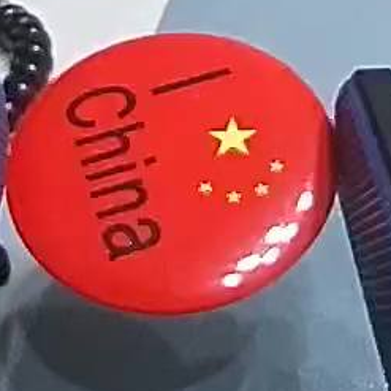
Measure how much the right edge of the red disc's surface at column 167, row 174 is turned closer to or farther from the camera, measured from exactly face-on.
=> 4° closer
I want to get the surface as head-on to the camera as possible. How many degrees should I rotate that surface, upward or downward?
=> Turn it 32° down
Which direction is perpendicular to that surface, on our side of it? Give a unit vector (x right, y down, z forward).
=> [-0.04, -0.51, -0.86]
